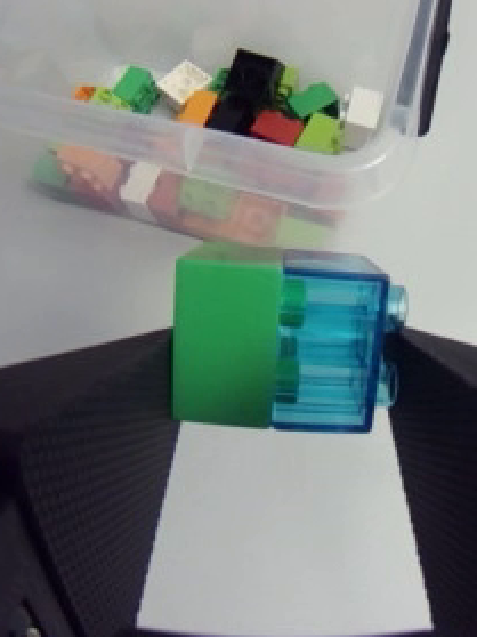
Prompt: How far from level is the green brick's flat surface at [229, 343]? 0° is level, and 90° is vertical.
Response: 24 deg

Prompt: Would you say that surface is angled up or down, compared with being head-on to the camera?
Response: Down

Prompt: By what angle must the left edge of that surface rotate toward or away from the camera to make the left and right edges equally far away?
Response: Turn it toward the camera by 6 deg

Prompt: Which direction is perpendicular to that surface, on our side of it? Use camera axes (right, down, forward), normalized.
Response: (-0.08, 0.16, -0.98)

